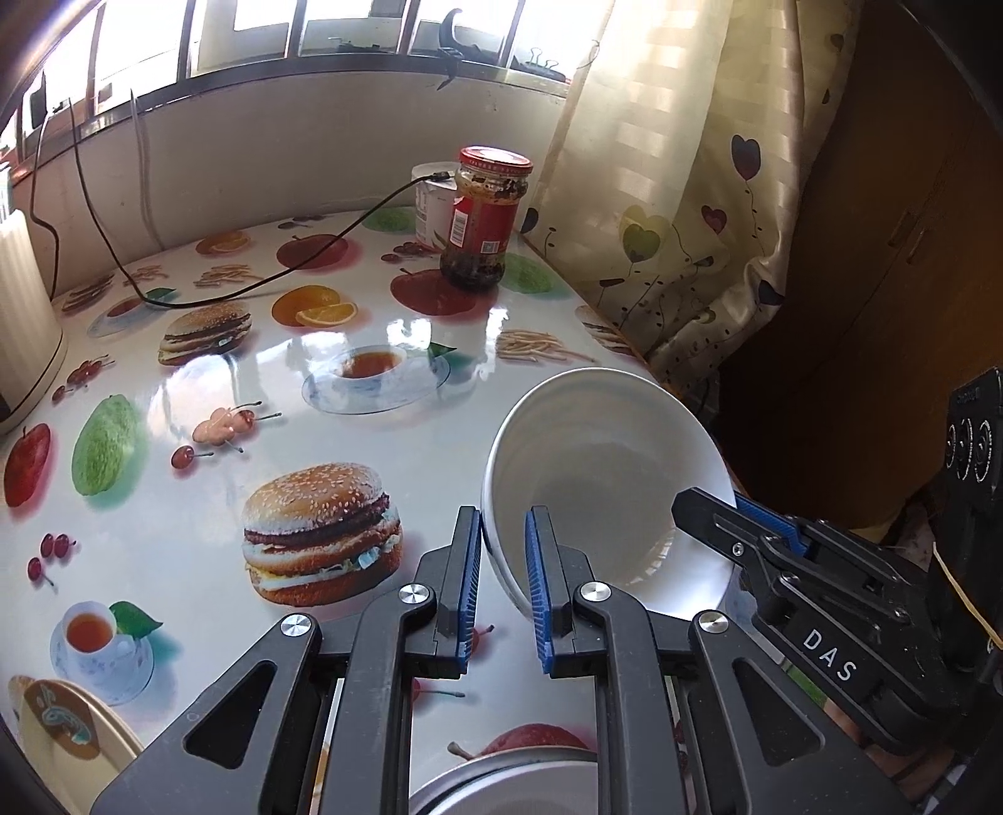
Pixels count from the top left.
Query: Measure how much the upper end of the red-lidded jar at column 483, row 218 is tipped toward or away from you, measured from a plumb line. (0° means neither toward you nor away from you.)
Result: 2 deg away from me
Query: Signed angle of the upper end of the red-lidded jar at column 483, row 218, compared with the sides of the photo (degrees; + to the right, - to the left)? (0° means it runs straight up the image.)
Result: 11
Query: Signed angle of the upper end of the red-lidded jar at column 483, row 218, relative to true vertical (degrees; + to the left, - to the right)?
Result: 2
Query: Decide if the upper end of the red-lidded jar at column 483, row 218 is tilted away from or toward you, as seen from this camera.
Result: Toward me
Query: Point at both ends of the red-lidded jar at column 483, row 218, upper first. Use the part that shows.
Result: column 497, row 148 and column 471, row 289
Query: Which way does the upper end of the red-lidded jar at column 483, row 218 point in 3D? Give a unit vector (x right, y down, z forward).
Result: (0.19, -0.66, -0.73)
